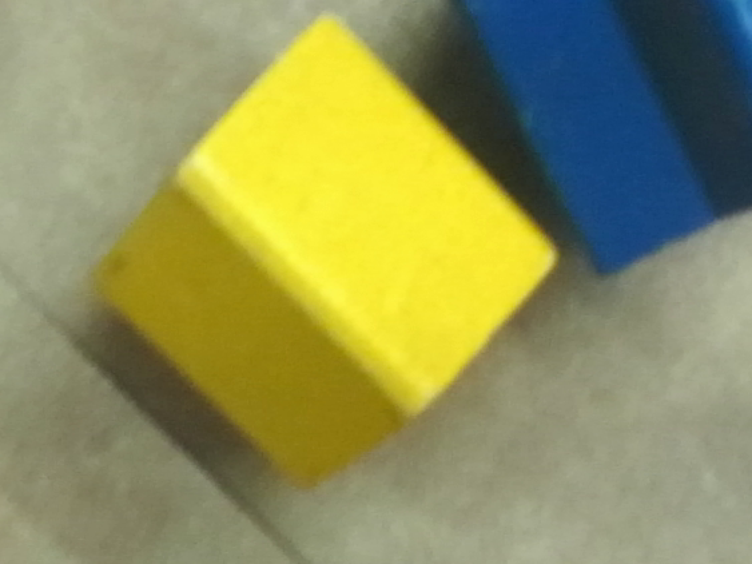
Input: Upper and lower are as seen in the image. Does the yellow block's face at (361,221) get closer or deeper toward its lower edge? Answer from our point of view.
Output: closer
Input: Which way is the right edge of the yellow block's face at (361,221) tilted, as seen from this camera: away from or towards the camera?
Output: away from the camera
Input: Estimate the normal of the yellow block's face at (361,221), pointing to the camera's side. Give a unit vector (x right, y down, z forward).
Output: (0.34, -0.21, -0.91)
